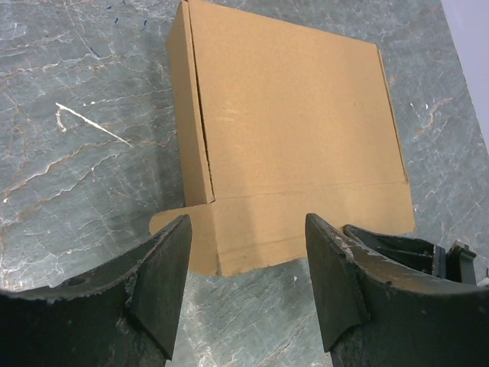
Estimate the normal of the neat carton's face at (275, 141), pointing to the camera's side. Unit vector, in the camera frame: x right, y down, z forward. [0.47, -0.18, -0.87]
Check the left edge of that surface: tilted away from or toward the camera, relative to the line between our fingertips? Toward
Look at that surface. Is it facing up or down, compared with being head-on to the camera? Up
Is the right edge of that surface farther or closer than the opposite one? Farther
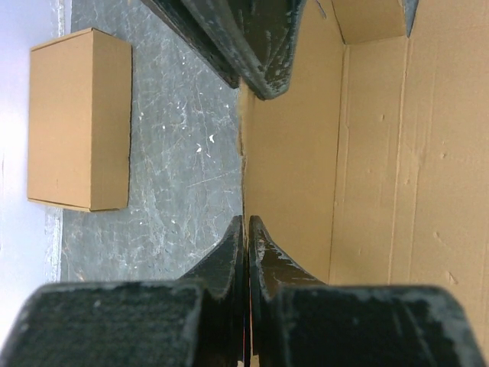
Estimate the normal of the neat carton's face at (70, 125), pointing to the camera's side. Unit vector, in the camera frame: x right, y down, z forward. [-0.50, 0.02, -0.86]
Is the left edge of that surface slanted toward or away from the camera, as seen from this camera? Away
